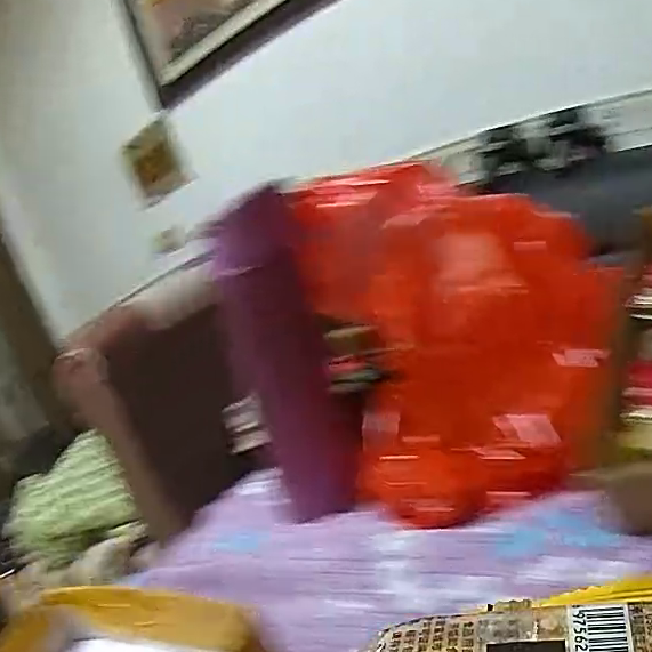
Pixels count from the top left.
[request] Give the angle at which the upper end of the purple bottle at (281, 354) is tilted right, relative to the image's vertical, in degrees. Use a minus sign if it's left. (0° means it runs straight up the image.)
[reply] -18
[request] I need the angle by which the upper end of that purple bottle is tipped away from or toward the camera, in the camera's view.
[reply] toward by 6 deg
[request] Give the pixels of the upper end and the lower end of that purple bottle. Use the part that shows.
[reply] (234, 196) and (336, 512)
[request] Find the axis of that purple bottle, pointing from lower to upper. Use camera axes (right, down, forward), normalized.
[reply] x=-0.31, y=-0.95, z=-0.08
